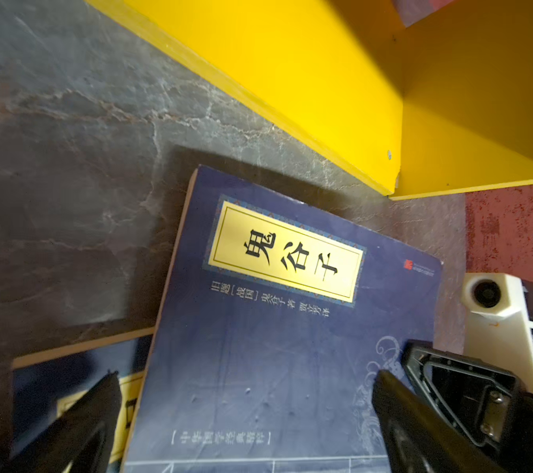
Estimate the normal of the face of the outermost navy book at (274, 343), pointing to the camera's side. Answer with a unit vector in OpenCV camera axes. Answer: [0.49, -0.03, -0.87]
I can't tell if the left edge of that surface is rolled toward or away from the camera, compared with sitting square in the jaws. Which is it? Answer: toward
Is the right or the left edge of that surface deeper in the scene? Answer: right
